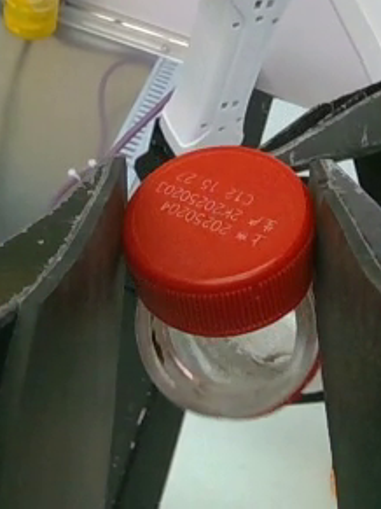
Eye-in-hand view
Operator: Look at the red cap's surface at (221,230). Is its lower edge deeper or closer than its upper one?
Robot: closer
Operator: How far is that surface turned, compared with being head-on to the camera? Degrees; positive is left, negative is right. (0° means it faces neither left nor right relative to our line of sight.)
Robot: 10
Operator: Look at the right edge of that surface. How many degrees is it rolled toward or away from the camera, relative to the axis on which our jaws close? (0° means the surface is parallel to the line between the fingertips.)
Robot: 7° toward the camera
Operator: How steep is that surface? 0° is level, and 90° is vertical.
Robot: 22°
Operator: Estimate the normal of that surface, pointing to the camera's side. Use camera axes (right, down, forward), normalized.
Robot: x=-0.18, y=-0.59, z=-0.79
